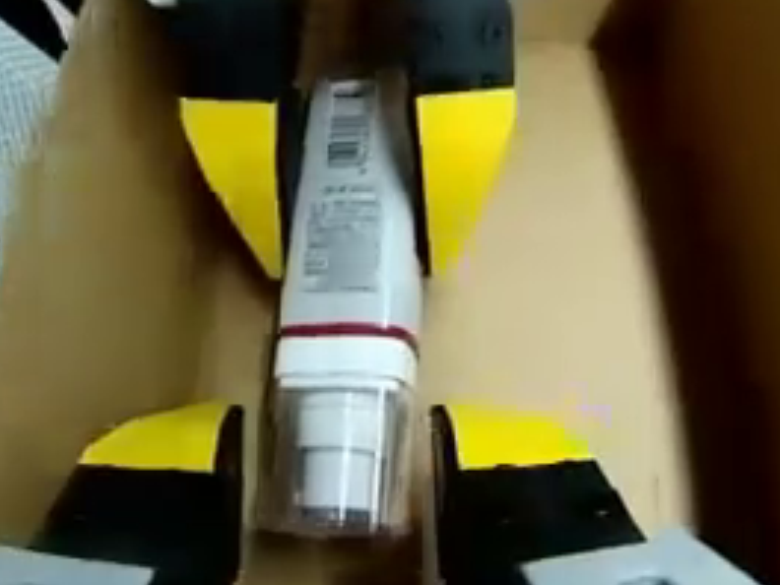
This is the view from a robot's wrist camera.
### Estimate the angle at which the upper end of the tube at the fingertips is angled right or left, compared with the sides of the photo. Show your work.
Ends: upper (x=366, y=80); lower (x=329, y=537)
Result: 5 degrees right

